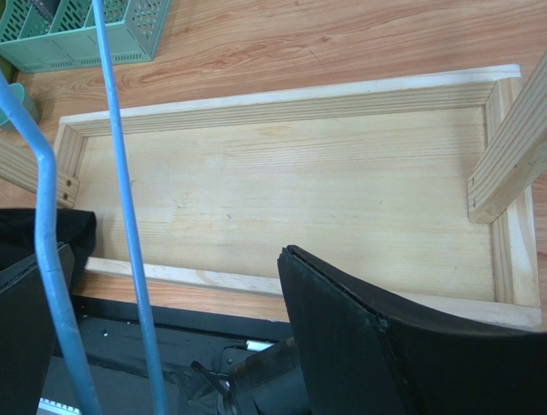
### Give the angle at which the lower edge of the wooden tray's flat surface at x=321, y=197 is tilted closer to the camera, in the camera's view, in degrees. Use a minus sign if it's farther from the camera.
19

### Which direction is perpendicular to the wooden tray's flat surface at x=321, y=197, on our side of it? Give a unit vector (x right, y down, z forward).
(-0.20, -0.31, -0.93)

